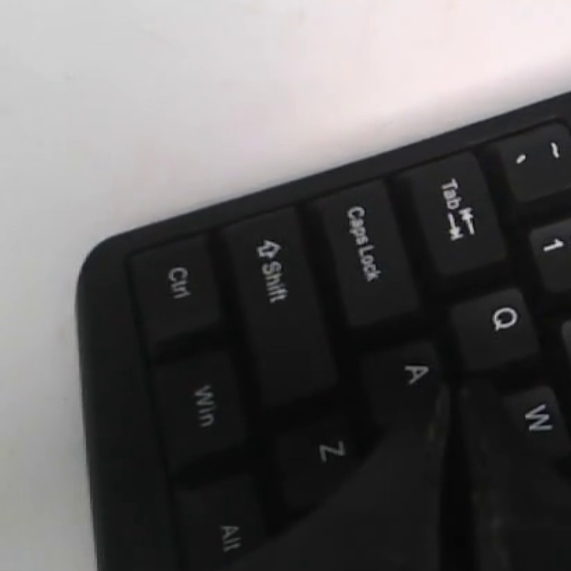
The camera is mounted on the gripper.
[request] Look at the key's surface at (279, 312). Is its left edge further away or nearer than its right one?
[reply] further away
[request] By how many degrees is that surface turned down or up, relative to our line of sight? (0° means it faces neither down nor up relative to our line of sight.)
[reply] up by 12 degrees
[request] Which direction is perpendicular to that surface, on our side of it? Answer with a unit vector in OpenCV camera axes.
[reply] [-0.30, -0.23, -0.93]
